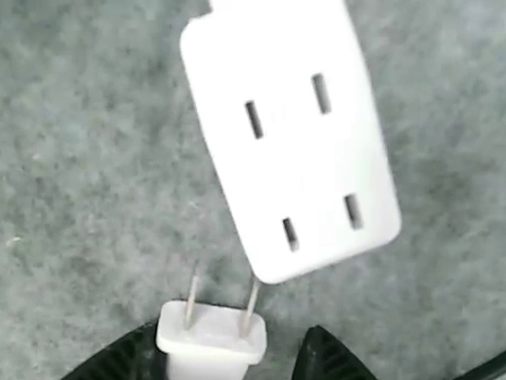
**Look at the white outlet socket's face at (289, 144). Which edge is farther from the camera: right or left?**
right

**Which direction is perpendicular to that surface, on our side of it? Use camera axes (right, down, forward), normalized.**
x=0.14, y=0.20, z=-0.97

